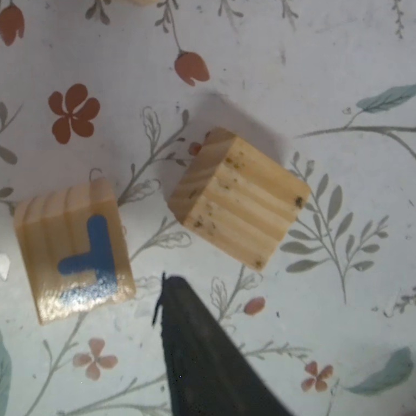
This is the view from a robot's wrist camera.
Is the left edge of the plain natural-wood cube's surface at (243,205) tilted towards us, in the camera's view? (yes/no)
Yes.
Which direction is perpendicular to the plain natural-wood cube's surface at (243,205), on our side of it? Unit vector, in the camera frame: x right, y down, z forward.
x=0.39, y=0.39, z=-0.83
